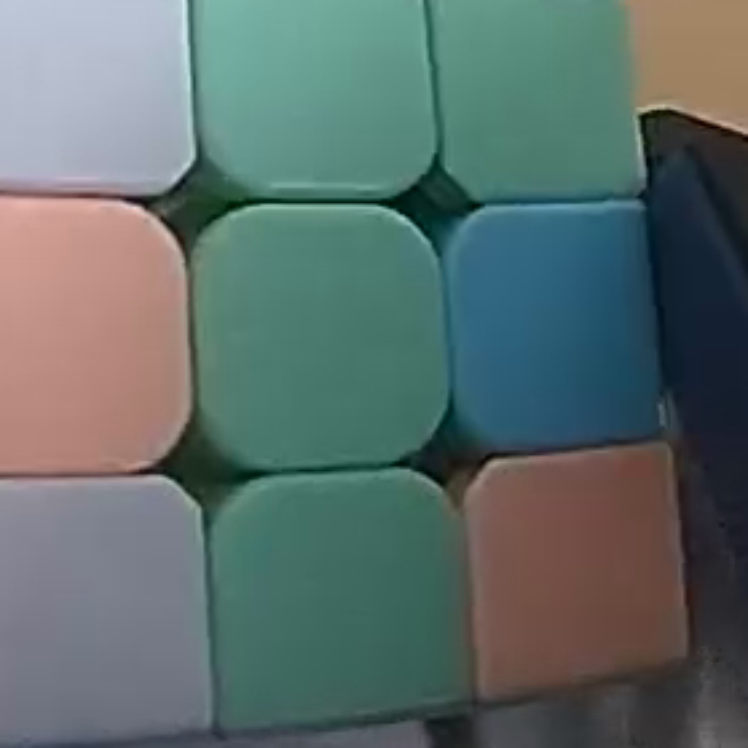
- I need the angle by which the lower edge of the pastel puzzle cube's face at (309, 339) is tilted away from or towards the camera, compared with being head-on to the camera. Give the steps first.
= Normal (right, down, forward): x=0.37, y=-0.09, z=-0.92
Result: 7° towards
